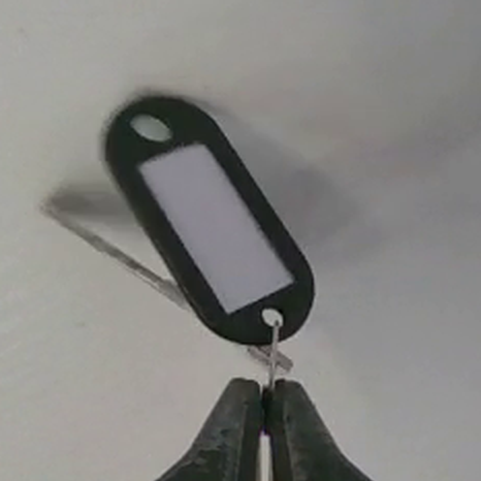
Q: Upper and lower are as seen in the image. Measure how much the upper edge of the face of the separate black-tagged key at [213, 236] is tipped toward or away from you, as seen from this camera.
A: Away by 5 deg
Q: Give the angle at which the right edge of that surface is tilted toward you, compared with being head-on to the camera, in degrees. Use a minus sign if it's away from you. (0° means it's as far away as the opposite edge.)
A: -5
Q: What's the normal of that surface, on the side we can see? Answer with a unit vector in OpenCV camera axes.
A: x=0.12, y=-0.09, z=-0.99
